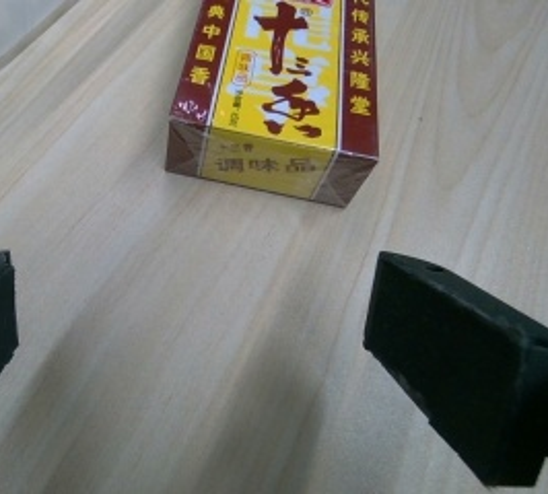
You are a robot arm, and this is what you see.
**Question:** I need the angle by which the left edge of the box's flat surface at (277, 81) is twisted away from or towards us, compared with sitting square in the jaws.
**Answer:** 2 deg towards

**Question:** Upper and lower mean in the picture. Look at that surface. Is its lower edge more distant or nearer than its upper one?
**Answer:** nearer

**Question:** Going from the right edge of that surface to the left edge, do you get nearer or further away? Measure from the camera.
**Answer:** nearer

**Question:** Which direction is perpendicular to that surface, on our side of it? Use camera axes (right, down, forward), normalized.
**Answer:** x=0.26, y=-0.47, z=-0.84

